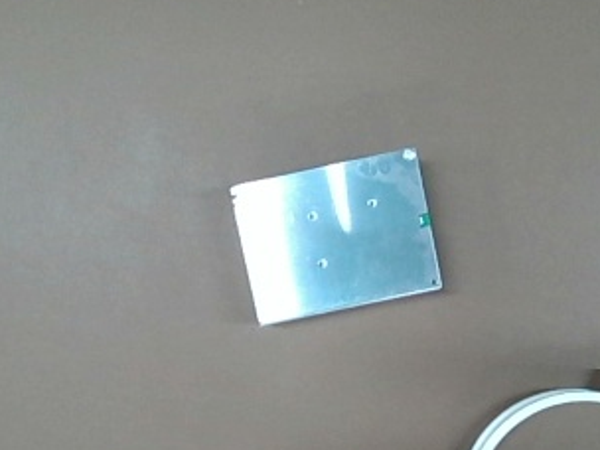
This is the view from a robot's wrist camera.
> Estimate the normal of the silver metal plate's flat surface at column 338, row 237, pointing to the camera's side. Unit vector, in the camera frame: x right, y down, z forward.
x=-0.02, y=-0.02, z=-1.00
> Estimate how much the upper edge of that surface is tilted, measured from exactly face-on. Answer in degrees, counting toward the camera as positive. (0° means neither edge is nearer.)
0
